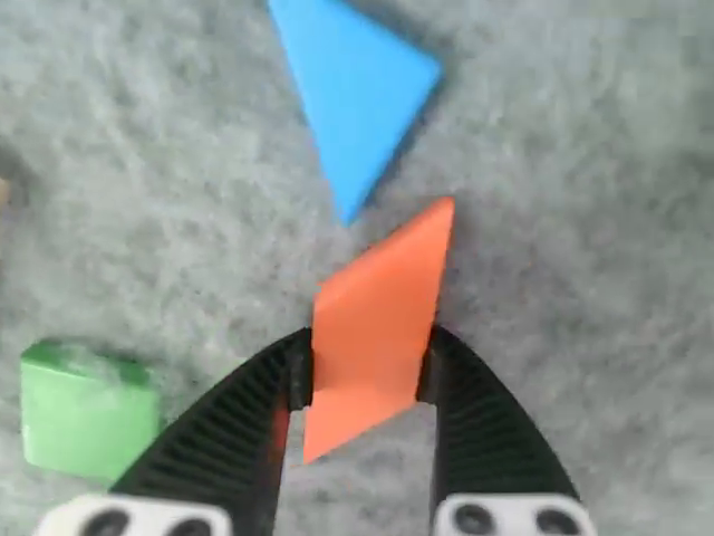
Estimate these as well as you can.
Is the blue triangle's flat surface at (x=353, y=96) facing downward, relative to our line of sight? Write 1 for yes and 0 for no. 1
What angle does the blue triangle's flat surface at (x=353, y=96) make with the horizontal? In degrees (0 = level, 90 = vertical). 2°.
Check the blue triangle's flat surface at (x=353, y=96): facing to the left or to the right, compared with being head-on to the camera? To the left.
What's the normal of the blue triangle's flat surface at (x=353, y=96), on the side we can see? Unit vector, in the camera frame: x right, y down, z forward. [-0.13, 0.48, -0.87]
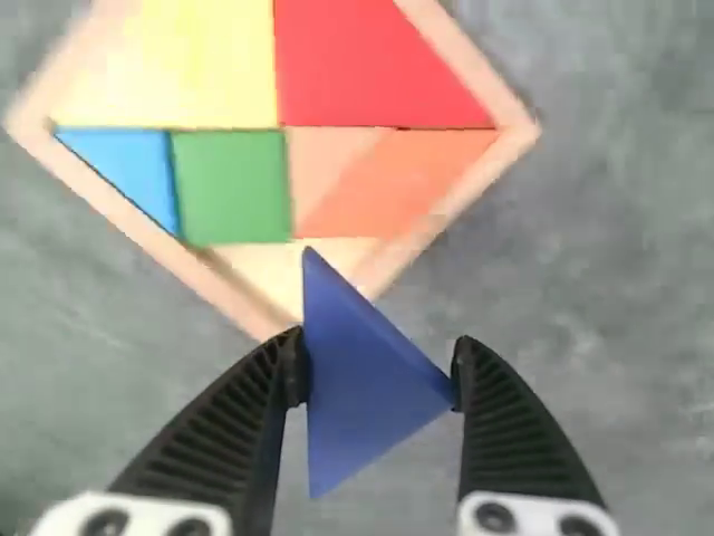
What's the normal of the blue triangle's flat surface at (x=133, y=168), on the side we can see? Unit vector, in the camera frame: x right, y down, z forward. [0.00, 0.32, -0.95]
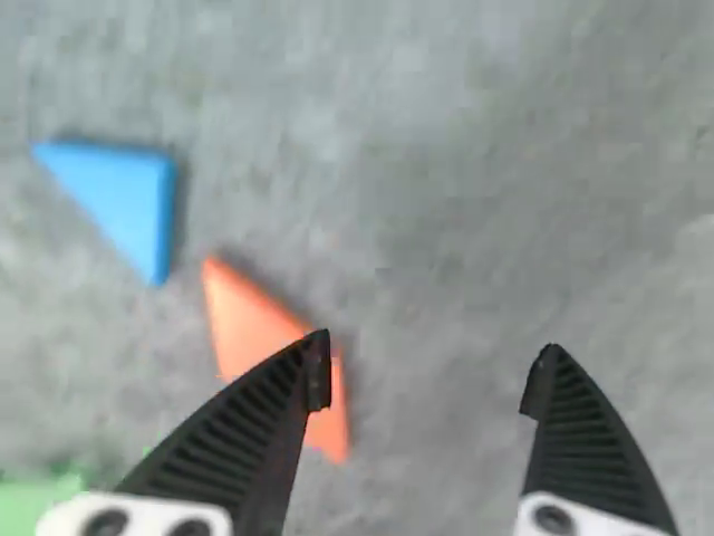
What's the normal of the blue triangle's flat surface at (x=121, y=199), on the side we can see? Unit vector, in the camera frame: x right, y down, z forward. [0.06, 0.22, -0.97]
